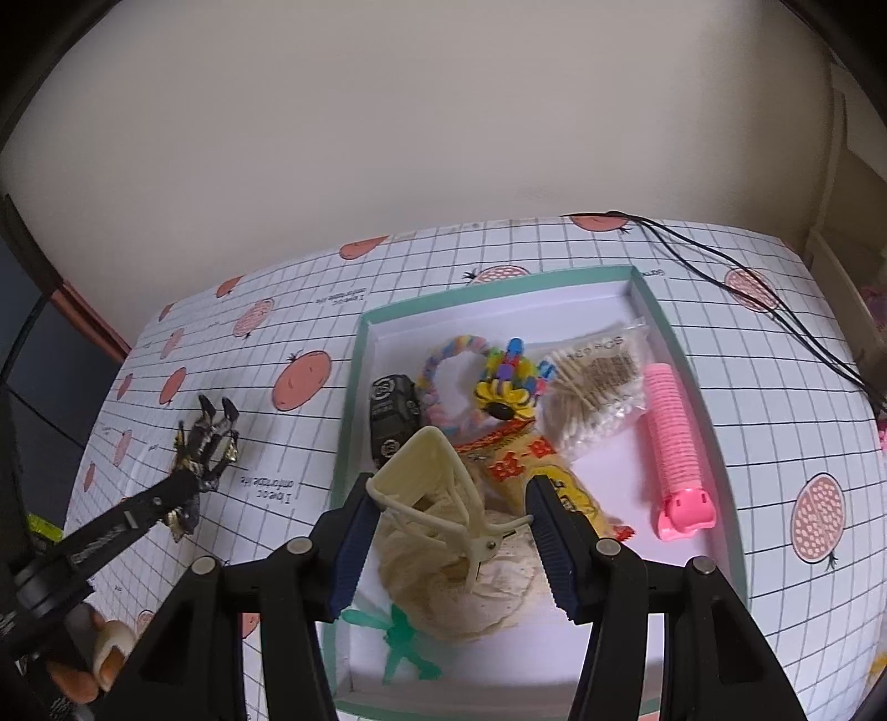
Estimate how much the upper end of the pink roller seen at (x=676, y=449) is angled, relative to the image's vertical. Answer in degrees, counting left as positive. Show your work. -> Ends: upper (x=654, y=363); lower (x=688, y=537)
Result: 11
